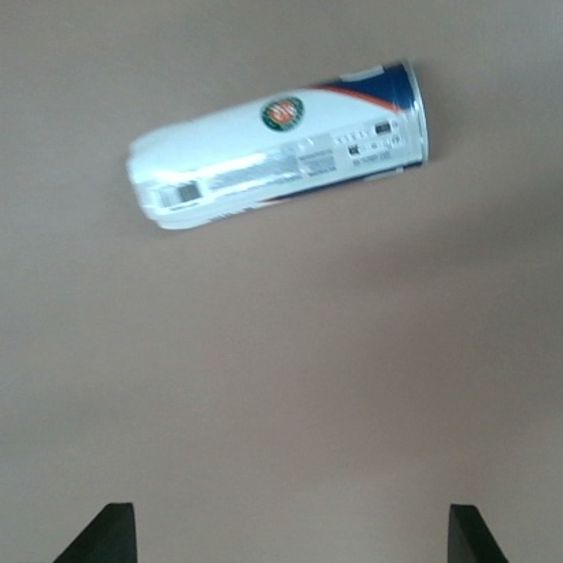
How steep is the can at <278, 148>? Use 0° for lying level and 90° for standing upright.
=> 1°
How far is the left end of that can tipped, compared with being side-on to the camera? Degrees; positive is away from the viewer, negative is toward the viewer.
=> 6
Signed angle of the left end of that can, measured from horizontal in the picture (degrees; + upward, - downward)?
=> -17
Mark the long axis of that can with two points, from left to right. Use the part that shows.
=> <134, 193> and <424, 103>
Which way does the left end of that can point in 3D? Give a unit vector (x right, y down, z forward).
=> [-0.95, 0.27, 0.16]
